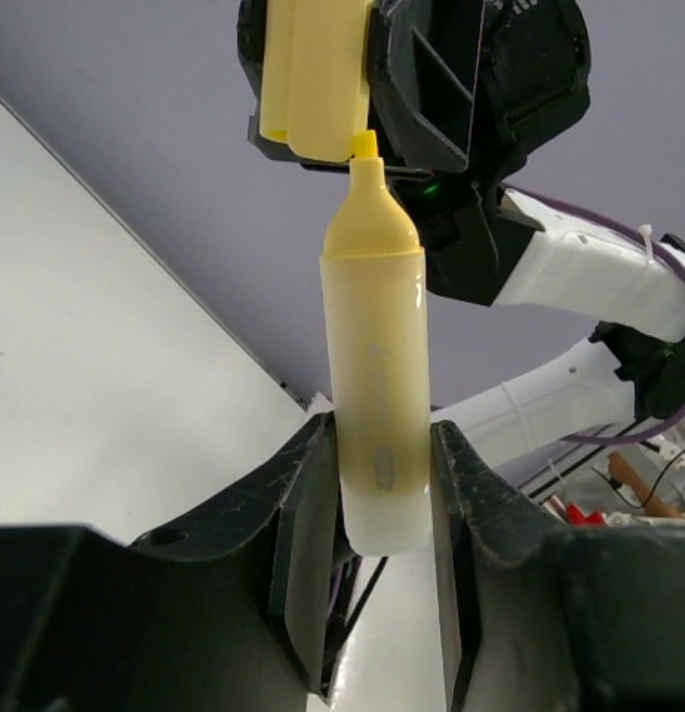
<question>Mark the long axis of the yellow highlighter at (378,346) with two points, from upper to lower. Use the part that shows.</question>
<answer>(368,132) and (388,554)</answer>
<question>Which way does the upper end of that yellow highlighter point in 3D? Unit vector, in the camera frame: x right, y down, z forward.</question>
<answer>[-0.06, -0.96, -0.26]</answer>
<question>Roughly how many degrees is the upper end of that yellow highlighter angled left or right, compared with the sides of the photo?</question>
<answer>3° left</answer>
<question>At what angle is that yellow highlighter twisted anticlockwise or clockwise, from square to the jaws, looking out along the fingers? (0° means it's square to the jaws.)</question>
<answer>2° anticlockwise</answer>
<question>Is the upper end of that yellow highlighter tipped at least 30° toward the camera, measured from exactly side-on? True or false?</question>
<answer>False</answer>
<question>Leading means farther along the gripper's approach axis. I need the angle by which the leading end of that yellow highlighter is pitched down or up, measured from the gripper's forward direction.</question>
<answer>55° up</answer>
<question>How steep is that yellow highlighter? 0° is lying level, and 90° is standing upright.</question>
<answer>38°</answer>
